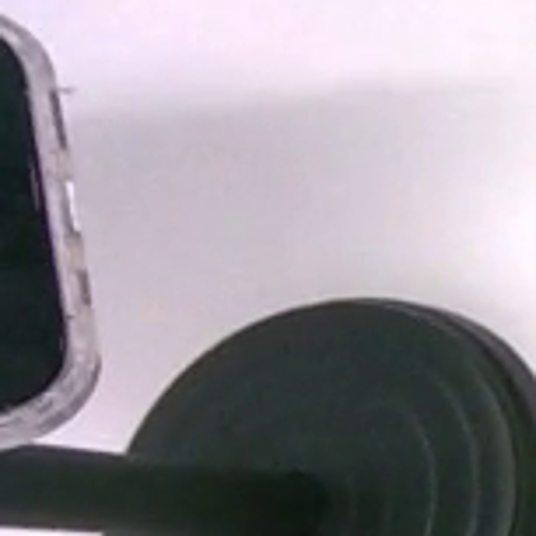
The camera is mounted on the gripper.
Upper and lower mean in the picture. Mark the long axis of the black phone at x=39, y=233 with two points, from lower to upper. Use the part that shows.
x=51, y=441 and x=24, y=21
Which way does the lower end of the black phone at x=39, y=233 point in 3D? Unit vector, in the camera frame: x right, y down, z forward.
[0.05, 0.95, -0.32]
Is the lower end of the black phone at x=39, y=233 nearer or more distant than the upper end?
Nearer
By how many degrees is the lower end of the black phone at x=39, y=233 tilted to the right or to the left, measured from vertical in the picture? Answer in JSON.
{"direction": "right", "degrees": 4}
